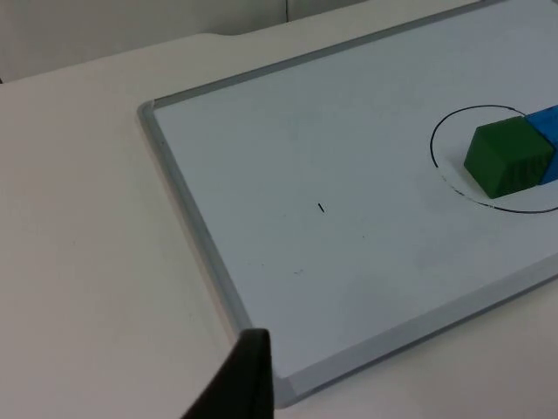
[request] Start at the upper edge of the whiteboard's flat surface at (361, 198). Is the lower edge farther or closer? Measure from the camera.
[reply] closer
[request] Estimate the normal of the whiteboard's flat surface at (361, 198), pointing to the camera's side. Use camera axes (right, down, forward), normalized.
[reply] [-0.05, -0.66, -0.75]
